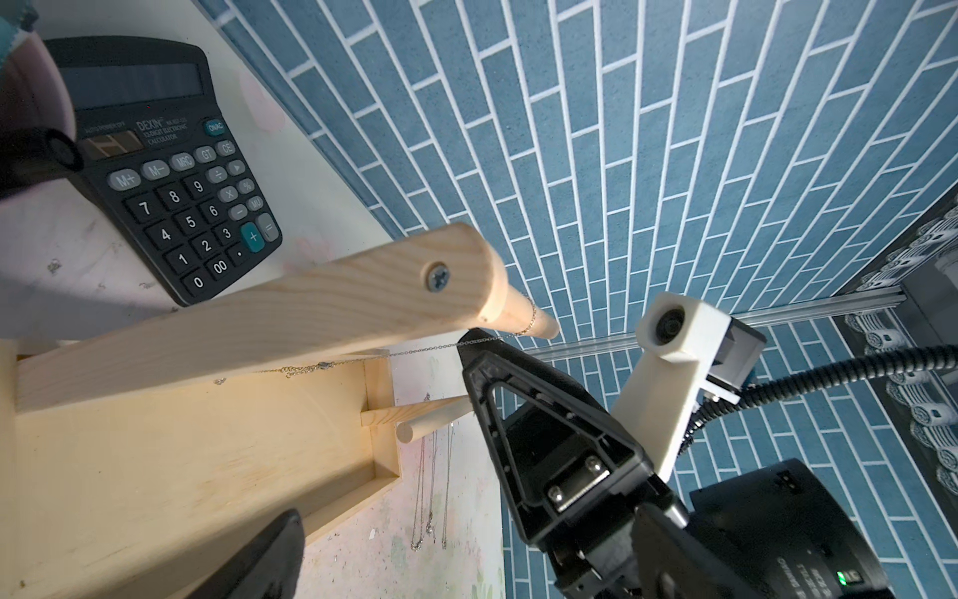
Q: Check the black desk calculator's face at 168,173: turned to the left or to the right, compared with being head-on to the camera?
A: Right.
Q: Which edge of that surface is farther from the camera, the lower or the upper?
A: Upper.
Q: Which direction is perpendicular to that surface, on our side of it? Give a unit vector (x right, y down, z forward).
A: [0.98, -0.08, -0.19]
